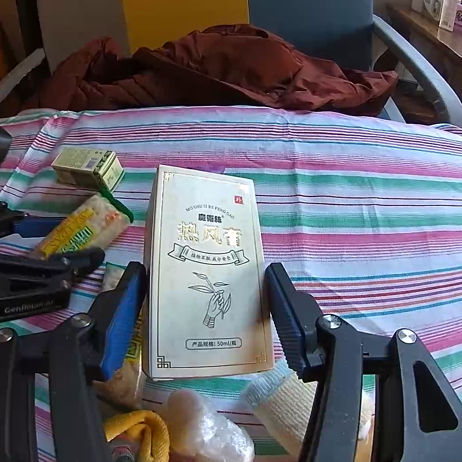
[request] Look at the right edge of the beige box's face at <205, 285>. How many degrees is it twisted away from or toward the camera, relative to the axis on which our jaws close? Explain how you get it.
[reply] Normal (right, down, forward): x=0.35, y=-0.38, z=-0.86
Line between the fingertips: x=0.99, y=0.00, z=0.10
Result: 15 degrees away from the camera
